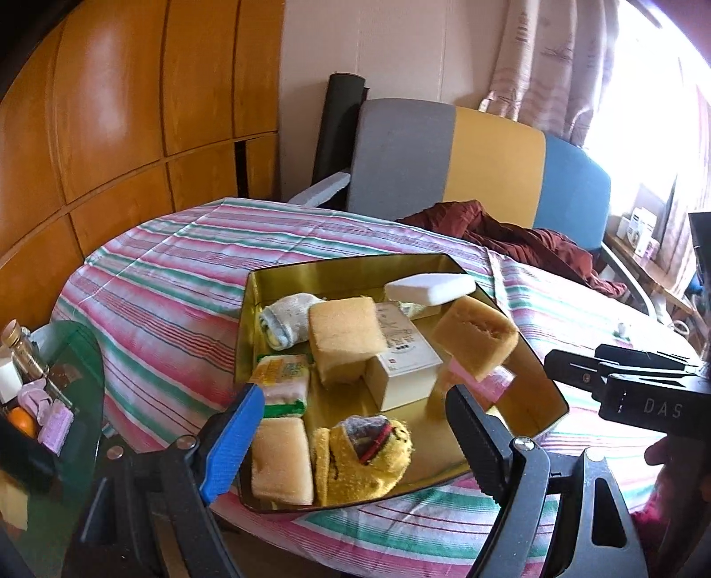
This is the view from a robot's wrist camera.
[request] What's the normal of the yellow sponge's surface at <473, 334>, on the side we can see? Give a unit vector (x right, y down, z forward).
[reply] [-0.43, -0.60, -0.68]
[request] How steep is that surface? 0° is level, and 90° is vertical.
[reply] 31 degrees
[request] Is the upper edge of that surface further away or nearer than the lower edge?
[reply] Further away
